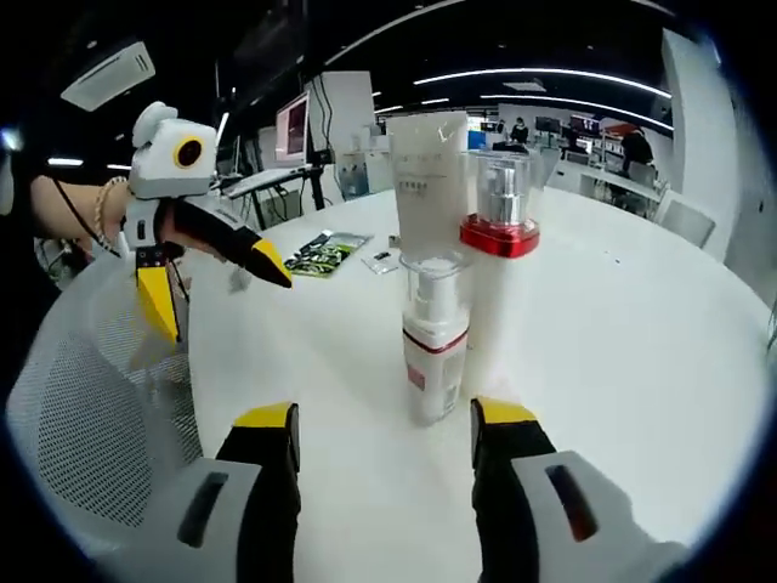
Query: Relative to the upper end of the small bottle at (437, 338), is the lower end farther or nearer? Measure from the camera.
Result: farther
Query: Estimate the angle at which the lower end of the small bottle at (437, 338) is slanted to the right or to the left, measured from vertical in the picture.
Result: to the left by 1 deg
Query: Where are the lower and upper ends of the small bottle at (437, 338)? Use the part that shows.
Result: (434, 425) and (436, 251)
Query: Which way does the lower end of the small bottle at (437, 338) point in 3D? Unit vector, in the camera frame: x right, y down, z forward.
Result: (0.10, 0.88, 0.46)
